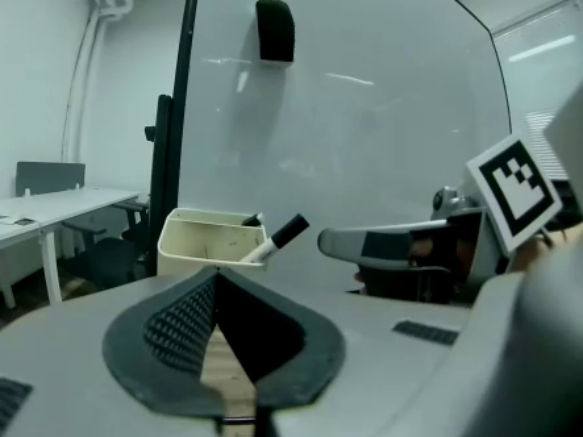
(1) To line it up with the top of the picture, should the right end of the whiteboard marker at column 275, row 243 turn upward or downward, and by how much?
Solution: Turn it downward by 37°
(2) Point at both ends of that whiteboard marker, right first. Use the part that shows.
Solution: column 305, row 220 and column 244, row 265
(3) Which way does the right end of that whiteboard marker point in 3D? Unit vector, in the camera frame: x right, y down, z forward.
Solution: (0.78, -0.63, -0.03)
